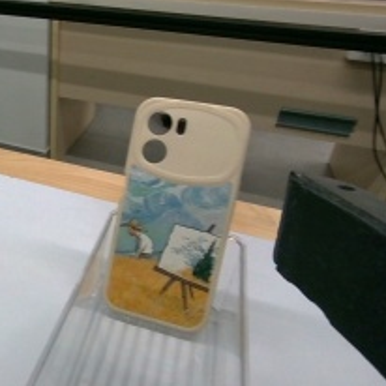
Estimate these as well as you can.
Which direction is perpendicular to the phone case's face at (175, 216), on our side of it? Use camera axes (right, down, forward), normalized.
x=0.00, y=0.11, z=-0.99

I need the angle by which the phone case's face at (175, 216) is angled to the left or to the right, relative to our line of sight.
2 degrees left

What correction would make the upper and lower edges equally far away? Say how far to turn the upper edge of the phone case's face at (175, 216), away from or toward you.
turn it 9 degrees away from me

